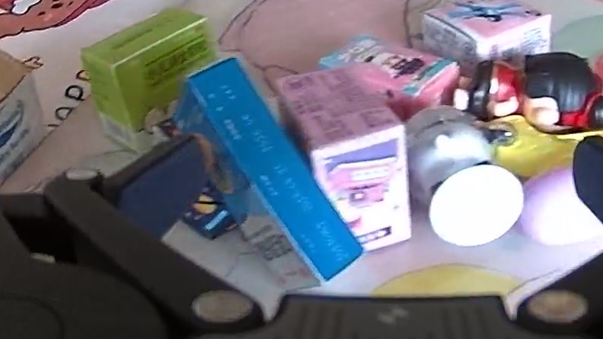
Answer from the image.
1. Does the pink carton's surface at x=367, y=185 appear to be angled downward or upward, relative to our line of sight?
Down
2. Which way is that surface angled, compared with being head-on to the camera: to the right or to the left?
Right
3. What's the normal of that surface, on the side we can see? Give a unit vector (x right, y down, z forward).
x=0.30, y=0.51, z=-0.81
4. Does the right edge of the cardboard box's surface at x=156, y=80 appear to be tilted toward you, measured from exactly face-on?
No
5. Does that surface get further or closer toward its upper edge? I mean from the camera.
Closer
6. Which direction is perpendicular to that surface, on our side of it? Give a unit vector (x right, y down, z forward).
x=0.75, y=0.27, z=-0.60
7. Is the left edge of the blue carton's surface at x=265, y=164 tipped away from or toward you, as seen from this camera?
Toward
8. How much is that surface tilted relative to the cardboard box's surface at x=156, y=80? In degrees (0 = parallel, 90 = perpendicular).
45°
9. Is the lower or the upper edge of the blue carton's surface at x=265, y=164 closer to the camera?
Lower
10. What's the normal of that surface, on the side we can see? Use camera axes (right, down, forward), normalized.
x=0.29, y=-0.25, z=-0.92
